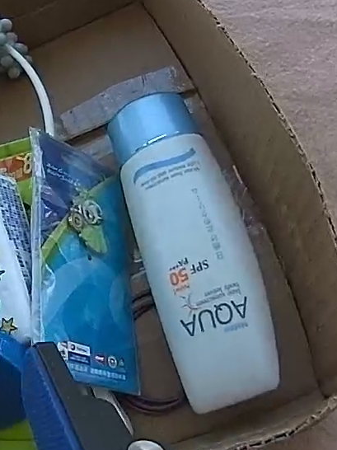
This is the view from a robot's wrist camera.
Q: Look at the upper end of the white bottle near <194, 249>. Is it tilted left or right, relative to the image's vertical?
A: left
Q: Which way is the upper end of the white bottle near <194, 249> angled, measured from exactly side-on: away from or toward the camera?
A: away
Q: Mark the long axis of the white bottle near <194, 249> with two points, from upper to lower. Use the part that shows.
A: <141, 97> and <229, 406>
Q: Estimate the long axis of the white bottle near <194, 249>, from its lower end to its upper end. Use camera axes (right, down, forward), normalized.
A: (-0.27, -0.87, 0.42)
